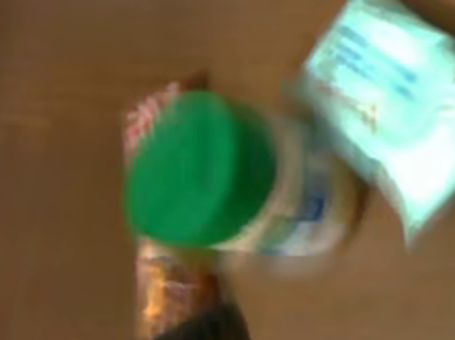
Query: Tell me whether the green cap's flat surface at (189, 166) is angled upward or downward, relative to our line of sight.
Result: up
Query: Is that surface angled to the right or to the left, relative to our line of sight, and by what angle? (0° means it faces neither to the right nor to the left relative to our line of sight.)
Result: left by 48°
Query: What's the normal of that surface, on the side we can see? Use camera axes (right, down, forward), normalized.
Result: [-0.70, -0.15, -0.70]
